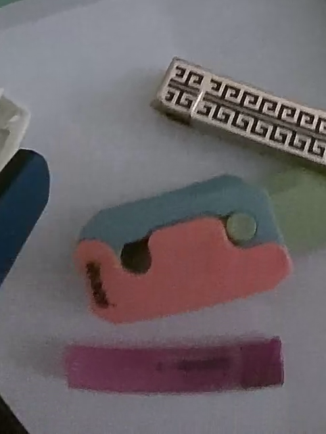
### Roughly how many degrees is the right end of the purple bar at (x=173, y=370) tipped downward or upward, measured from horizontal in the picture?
upward by 1°

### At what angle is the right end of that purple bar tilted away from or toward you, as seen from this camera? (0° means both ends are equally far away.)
toward me by 10°

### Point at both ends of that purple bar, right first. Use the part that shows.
(x=283, y=362) and (x=64, y=364)

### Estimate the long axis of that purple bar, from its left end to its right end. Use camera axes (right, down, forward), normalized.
[0.98, -0.06, -0.16]

